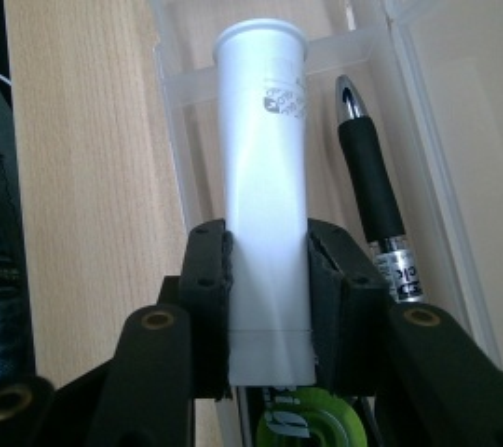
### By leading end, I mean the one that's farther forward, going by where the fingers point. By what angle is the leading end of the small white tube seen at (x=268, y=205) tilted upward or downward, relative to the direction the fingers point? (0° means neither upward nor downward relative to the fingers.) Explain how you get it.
Ends: upper (x=260, y=19); lower (x=274, y=384)
Axis, lower to upper (right, down, forward): [-0.03, -0.99, 0.13]
Fingers: [-0.05, -0.31, 0.95]
Result: upward by 65 deg

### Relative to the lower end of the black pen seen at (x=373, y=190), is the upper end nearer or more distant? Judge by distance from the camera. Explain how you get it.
Ends: upper (x=339, y=77); lower (x=405, y=304)
Axis, lower to upper (right, down, forward): [-0.23, -0.96, 0.14]
Result: more distant

